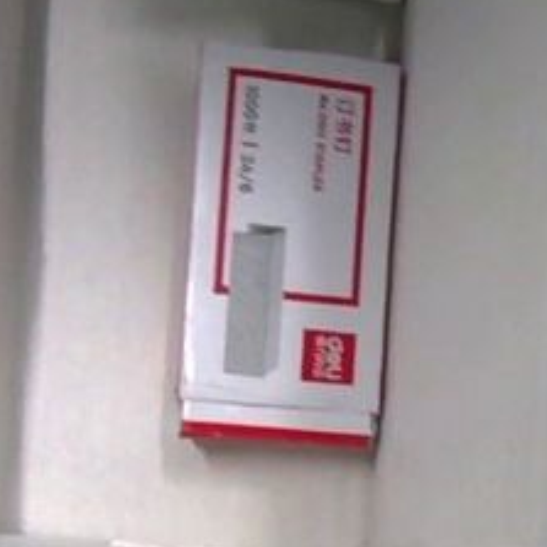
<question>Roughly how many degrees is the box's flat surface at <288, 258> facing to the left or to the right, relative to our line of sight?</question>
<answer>to the left by 3°</answer>
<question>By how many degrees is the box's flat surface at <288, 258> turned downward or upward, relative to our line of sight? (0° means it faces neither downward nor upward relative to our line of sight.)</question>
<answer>upward by 15°</answer>
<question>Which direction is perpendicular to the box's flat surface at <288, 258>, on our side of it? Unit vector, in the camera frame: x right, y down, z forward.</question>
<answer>(-0.06, -0.24, -0.97)</answer>
